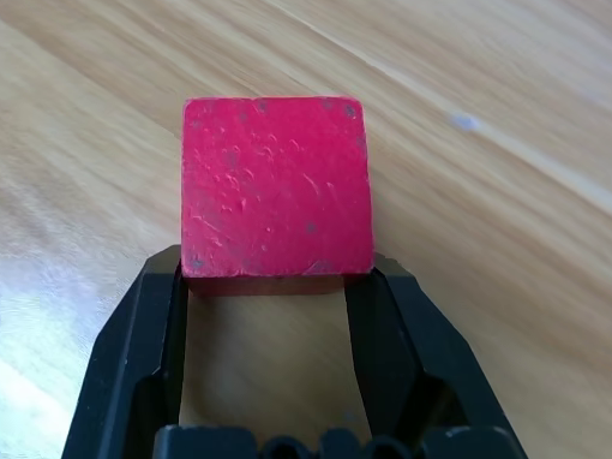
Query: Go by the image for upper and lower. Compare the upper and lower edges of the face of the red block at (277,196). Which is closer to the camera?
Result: lower
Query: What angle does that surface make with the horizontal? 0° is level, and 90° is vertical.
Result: 3°
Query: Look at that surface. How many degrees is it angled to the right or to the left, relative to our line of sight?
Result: 7° right
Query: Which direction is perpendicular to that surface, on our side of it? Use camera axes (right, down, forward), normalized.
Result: (0.18, -0.24, -0.95)
